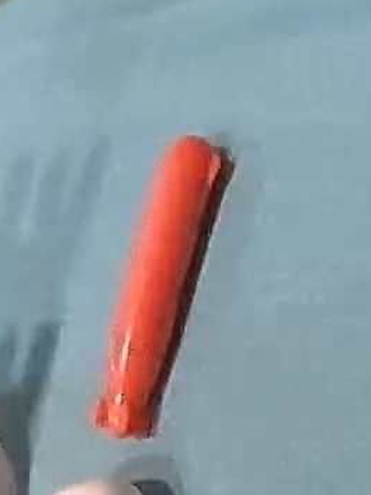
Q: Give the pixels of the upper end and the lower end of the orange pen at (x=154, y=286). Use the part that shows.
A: (x=196, y=136) and (x=122, y=438)
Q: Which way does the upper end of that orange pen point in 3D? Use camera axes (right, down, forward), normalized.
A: [0.27, -0.95, 0.13]
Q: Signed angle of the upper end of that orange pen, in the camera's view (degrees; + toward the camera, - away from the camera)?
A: -5
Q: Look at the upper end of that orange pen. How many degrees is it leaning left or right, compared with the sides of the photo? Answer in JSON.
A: {"direction": "right", "degrees": 14}
